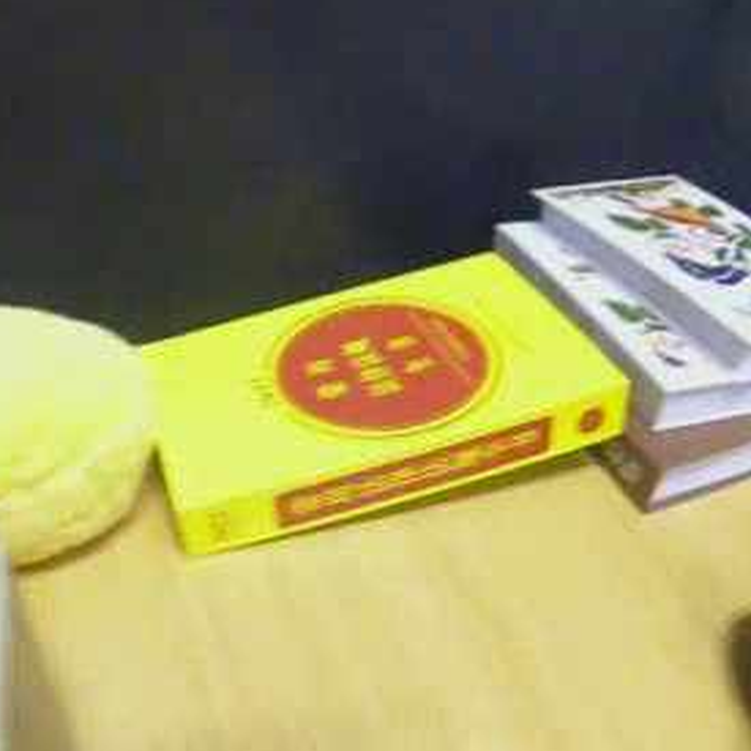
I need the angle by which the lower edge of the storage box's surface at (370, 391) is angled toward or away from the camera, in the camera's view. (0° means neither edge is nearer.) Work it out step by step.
Normal (right, down, forward): [-0.07, -0.78, -0.62]
Result: 50° toward
